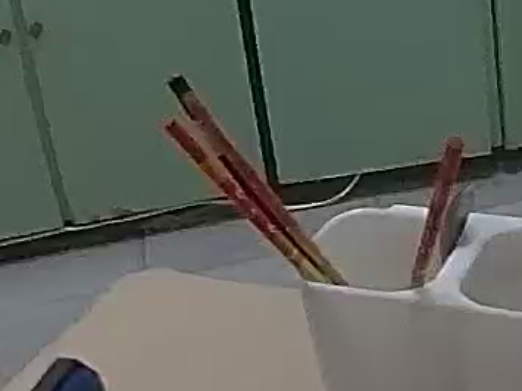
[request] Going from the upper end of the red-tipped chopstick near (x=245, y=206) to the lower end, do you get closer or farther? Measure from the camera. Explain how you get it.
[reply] Ends: lower (x=326, y=290); upper (x=167, y=119)
Axis, upper to lower (right, down, forward): [0.61, 0.66, 0.43]
Result: Farther
